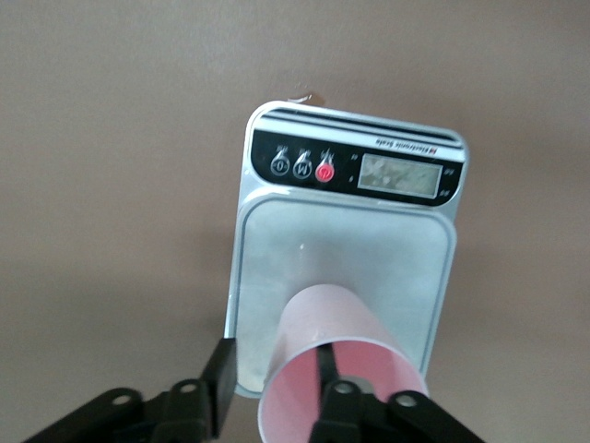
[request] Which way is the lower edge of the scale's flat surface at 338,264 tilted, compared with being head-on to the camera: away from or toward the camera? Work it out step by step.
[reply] Normal (right, down, forward): (0.03, 0.20, -0.98)
Result: away
